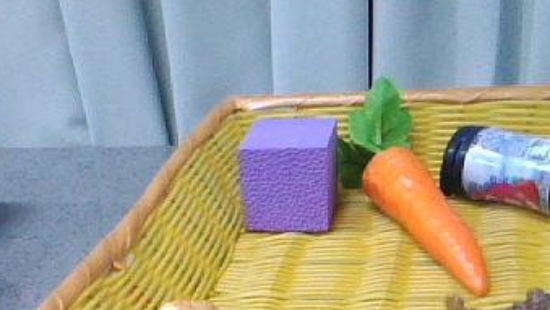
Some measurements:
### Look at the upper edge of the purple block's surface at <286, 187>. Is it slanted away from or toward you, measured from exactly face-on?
toward

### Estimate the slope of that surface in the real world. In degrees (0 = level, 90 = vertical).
89 degrees

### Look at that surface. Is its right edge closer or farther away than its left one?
closer

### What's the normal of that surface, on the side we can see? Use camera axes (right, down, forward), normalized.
[-0.16, 0.39, -0.91]

